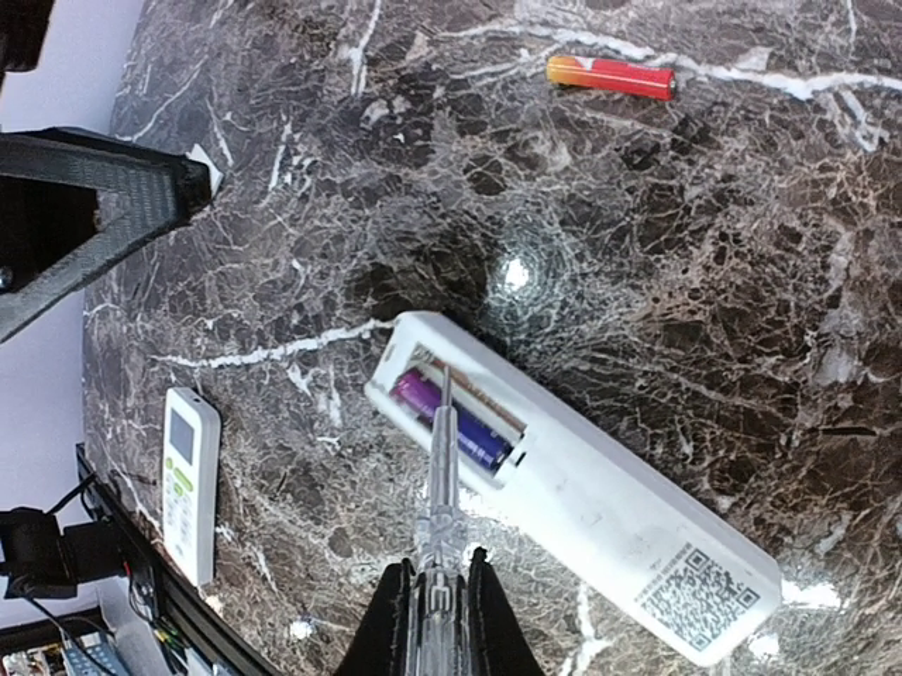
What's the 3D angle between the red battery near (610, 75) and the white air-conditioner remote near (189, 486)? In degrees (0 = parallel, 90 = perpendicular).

84°.

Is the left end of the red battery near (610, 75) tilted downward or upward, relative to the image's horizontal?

Up.

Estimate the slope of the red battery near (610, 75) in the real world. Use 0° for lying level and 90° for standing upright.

1°.

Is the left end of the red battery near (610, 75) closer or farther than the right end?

Farther.

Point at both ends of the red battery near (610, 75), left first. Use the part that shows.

(547, 67) and (674, 87)

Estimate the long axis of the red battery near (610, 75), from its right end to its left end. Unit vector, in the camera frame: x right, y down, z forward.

x=-0.78, y=-0.36, z=0.50

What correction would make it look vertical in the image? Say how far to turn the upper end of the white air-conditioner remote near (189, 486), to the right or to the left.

Turn it left by 2°.

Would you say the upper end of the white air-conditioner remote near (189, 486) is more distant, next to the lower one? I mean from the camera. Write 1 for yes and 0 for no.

0

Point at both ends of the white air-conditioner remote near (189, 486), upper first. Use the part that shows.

(196, 388) and (189, 585)

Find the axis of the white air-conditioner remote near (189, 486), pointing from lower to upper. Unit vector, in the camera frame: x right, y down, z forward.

x=0.23, y=-0.96, z=-0.13

